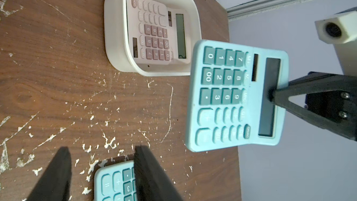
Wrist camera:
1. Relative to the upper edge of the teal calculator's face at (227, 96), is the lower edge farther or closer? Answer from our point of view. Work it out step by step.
Normal (right, down, forward): [0.68, 0.26, -0.69]
Result: farther
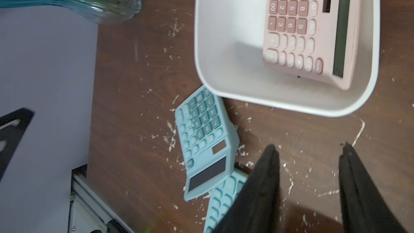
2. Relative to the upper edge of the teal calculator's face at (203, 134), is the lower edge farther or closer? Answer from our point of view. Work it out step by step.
Normal (right, down, forward): [-0.79, 0.13, -0.60]
Result: farther
